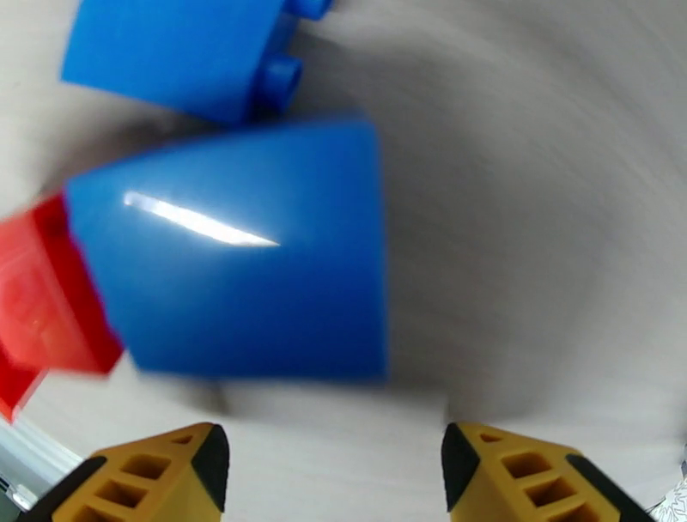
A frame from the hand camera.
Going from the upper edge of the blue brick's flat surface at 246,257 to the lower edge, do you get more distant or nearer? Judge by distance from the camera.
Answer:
more distant
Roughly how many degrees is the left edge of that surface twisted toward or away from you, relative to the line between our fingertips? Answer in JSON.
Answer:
{"direction": "away", "degrees": 4}
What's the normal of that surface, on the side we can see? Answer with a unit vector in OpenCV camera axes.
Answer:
x=-0.06, y=0.44, z=-0.90
